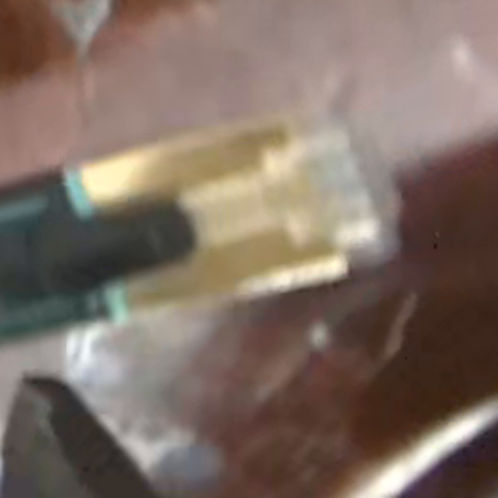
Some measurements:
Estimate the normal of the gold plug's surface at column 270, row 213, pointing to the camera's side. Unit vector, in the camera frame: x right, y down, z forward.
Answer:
[0.10, 0.23, -0.97]
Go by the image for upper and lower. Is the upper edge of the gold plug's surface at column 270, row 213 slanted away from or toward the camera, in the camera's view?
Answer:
toward
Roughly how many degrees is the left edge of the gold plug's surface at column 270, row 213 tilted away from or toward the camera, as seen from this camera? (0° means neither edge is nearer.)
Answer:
7° toward
